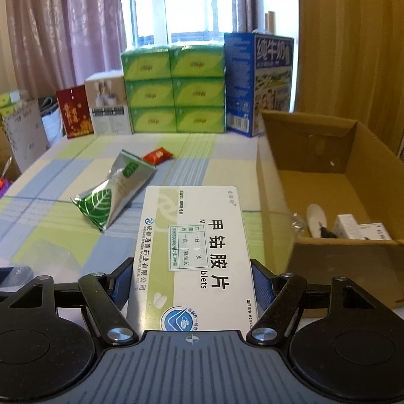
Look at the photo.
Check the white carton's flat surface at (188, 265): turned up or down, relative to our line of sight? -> Up
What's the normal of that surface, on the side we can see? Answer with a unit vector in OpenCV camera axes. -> [0.03, -0.70, -0.71]
